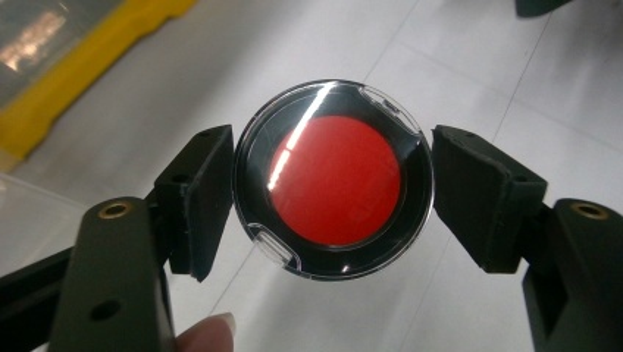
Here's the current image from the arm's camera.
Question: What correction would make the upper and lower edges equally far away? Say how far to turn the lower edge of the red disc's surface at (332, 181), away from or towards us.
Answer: Turn it 8° away from us.

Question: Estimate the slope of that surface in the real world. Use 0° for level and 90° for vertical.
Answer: 12°.

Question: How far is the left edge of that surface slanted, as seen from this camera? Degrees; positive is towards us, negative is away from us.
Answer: 5

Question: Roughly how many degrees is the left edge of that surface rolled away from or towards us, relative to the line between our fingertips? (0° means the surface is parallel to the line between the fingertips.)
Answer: 1° towards.

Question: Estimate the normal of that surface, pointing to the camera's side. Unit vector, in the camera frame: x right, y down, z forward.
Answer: x=0.02, y=-0.15, z=-0.99

